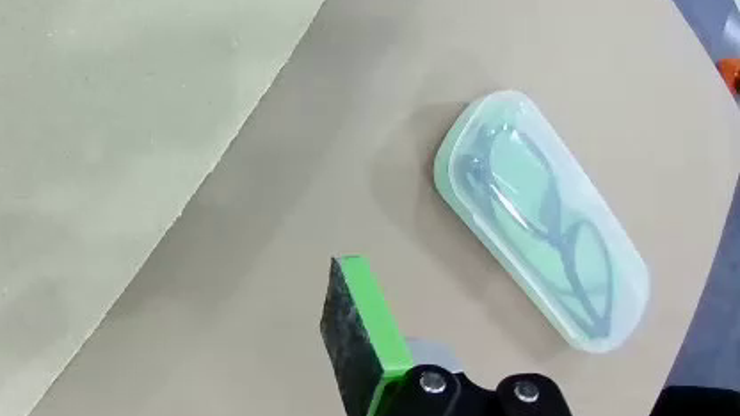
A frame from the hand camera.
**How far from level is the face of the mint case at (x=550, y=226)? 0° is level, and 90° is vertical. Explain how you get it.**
Normal (right, down, forward): (0.49, 0.09, -0.87)
Up: (0.49, 0.11, -0.87)
Result: 1°.

